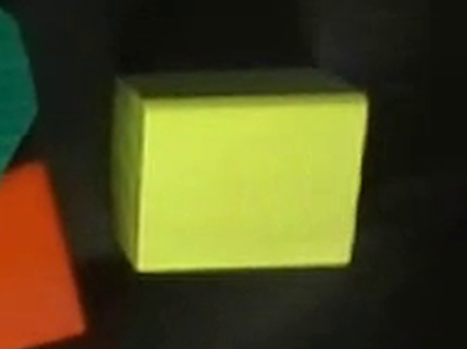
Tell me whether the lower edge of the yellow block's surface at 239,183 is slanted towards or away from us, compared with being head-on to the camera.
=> Away from us.
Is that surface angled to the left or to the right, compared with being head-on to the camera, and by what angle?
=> 14° to the right.
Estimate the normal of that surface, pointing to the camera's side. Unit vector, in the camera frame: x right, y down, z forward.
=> (0.22, 0.45, -0.87)
